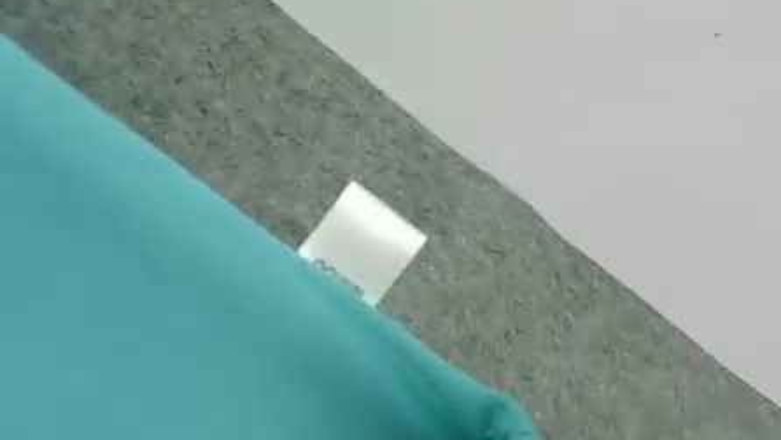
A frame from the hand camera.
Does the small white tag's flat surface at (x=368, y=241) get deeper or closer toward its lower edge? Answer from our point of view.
closer
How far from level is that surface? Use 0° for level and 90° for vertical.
1°
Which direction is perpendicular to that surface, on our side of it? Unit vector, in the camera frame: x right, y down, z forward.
[0.45, -0.50, -0.74]
